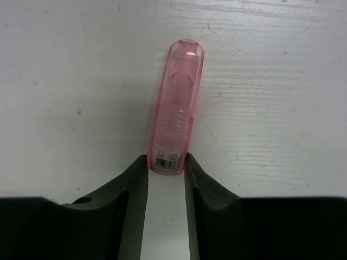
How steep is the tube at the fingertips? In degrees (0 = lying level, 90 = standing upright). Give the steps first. Ends: upper [190, 39]; lower [162, 174]
Axis, lower to upper (right, down, forward): [0.20, -0.97, -0.14]
Up: [-0.05, 0.31, -0.95]
Result: 10°
